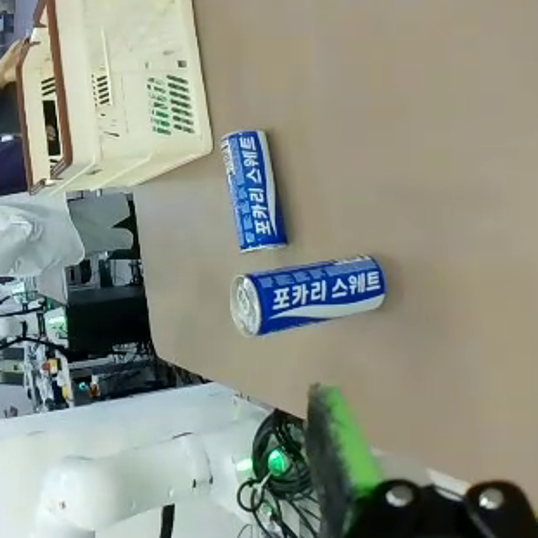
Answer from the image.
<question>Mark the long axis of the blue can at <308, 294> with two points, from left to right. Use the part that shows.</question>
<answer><231, 308> and <385, 280></answer>
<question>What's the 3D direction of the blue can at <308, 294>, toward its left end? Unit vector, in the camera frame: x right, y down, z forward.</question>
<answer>x=-0.92, y=0.14, z=-0.38</answer>
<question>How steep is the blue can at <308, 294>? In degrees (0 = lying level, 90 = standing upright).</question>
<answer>84°</answer>
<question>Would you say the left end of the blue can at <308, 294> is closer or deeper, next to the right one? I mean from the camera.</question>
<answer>Closer</answer>
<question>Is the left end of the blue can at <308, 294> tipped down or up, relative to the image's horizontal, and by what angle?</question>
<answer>10° down</answer>
